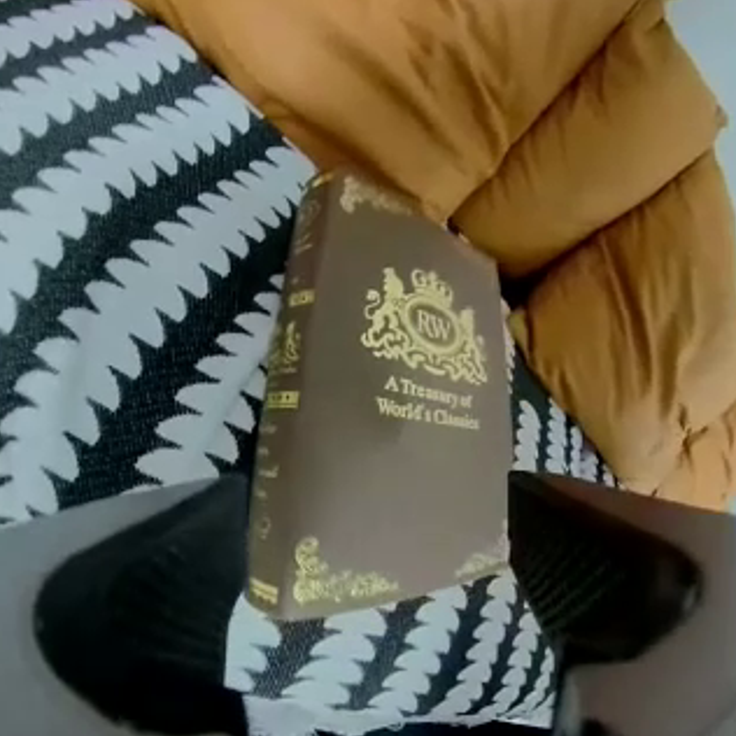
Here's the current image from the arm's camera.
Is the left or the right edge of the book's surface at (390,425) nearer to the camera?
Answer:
The left edge
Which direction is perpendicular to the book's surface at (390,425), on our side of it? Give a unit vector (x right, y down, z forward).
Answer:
[0.55, -0.17, -0.82]
